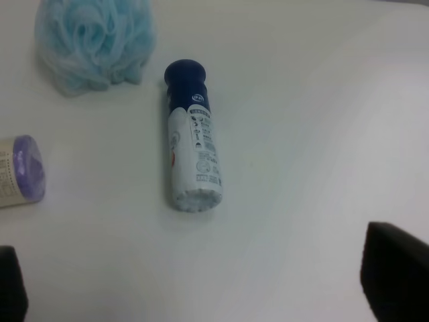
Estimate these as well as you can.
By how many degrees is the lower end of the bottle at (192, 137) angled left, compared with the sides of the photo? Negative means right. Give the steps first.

Ends: lower (202, 211); upper (182, 59)
Result: -7

